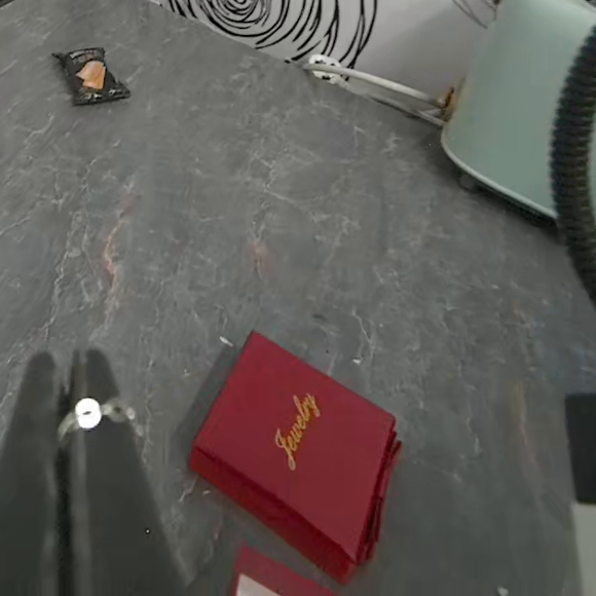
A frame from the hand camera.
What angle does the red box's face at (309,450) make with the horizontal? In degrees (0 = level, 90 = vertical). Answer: 1°
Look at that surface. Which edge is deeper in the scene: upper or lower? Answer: upper
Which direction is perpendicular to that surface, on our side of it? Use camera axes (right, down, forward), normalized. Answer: x=0.26, y=-0.66, z=-0.71
